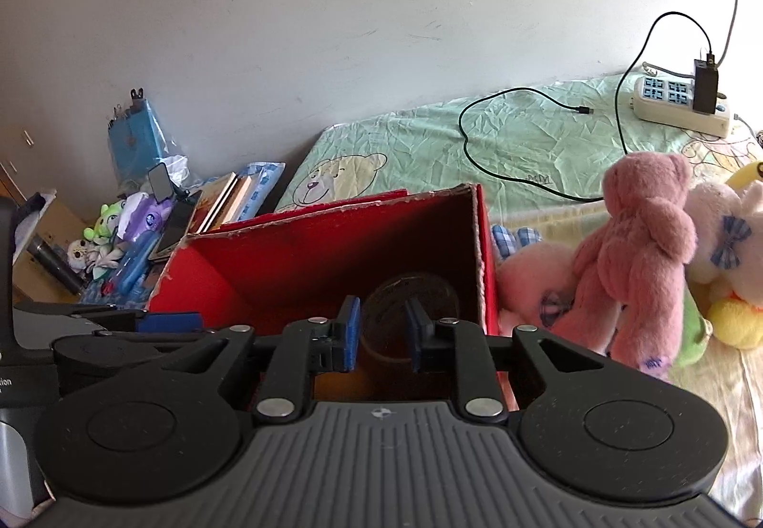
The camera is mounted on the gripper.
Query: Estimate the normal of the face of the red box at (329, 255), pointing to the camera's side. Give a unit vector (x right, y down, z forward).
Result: [-0.14, 0.78, -0.61]
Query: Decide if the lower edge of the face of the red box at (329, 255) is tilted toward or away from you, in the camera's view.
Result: away
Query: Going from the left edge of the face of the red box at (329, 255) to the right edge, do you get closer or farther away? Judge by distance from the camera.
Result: closer
